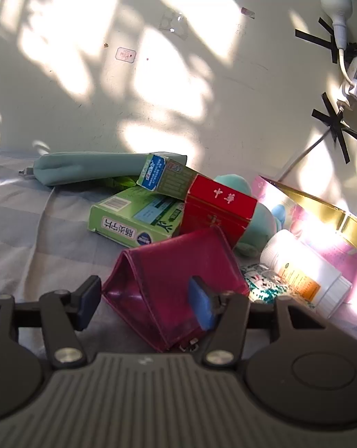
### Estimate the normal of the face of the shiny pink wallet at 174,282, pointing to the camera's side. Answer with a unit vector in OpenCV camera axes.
[0.61, -0.41, -0.68]

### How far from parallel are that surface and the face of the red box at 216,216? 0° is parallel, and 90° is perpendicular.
90°

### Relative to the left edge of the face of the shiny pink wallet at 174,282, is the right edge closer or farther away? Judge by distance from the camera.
farther away

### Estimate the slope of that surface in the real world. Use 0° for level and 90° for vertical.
35°

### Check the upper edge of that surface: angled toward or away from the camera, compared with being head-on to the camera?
away

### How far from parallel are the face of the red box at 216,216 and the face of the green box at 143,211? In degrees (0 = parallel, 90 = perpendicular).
66°

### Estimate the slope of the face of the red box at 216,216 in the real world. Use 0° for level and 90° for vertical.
68°

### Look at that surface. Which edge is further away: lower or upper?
lower

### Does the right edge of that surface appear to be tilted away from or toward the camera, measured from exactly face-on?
toward

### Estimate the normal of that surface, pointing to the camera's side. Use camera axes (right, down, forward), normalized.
[-0.32, 0.65, -0.69]

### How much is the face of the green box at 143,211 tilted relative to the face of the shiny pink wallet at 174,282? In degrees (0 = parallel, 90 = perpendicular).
36°

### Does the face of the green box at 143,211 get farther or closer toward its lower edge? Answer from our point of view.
closer

